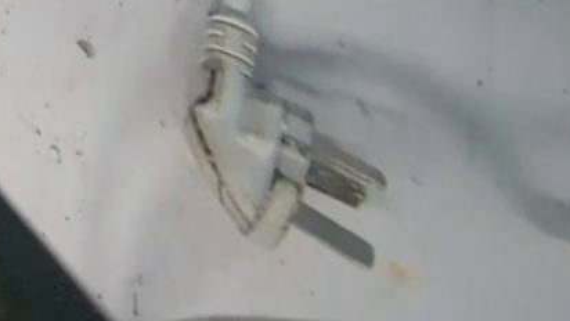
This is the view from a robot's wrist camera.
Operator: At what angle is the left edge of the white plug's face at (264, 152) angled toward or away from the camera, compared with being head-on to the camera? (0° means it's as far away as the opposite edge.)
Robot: 22° toward
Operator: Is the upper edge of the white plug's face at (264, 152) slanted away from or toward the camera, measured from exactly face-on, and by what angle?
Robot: 5° away
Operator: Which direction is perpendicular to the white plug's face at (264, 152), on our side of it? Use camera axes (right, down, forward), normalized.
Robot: [0.39, -0.08, -0.92]
